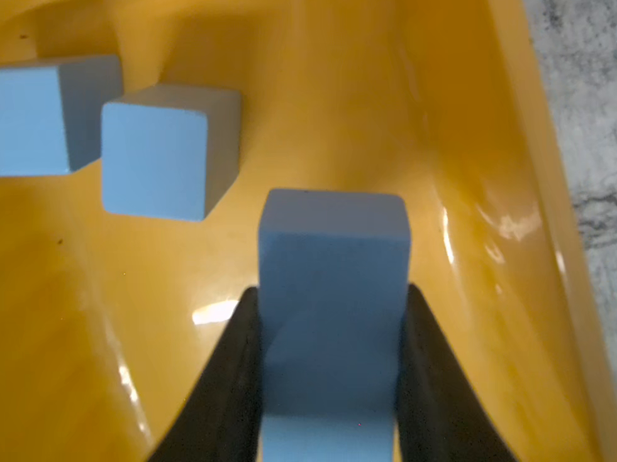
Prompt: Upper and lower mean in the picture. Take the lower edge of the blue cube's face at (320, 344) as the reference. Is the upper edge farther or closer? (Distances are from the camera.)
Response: closer

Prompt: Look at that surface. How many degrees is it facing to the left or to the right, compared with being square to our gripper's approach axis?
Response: 1 deg left

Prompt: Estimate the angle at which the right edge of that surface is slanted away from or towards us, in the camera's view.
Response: 3 deg towards

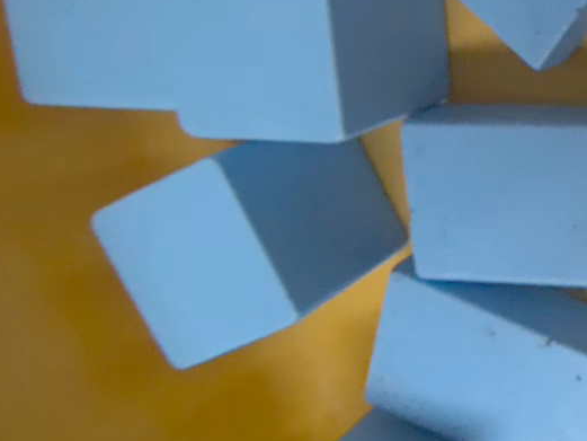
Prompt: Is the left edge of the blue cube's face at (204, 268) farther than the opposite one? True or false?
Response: true

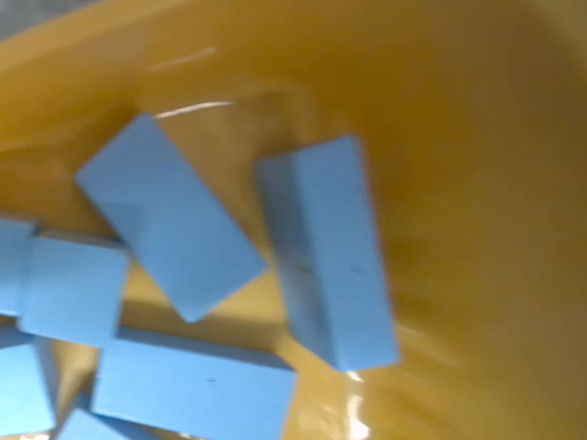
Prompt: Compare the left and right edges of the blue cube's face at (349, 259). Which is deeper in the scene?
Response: right

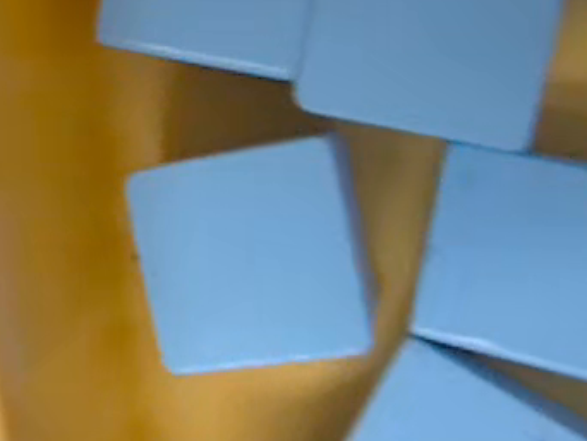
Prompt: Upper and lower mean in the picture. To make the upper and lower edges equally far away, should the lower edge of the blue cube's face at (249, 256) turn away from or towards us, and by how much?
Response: turn it 7 deg towards us

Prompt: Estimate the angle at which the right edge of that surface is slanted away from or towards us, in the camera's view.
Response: 6 deg towards

